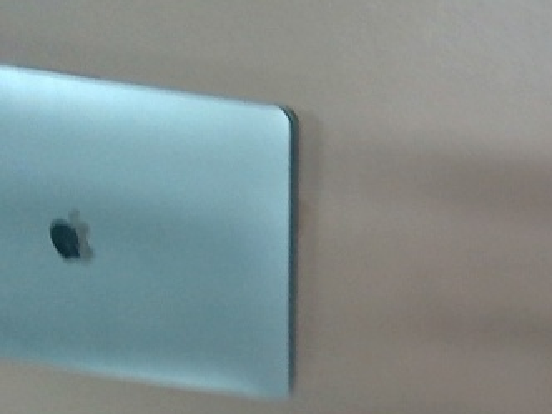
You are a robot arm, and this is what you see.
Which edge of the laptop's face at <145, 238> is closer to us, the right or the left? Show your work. Normal (right, down, forward): x=-0.39, y=0.22, z=-0.89
Result: right
